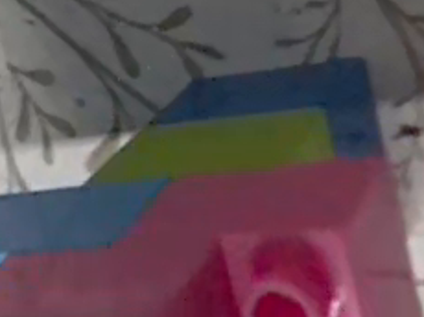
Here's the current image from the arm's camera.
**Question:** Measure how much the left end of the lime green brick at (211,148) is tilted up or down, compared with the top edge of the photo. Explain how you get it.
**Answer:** Ends: left (89,166); right (332,131)
Result: Down by 8 degrees

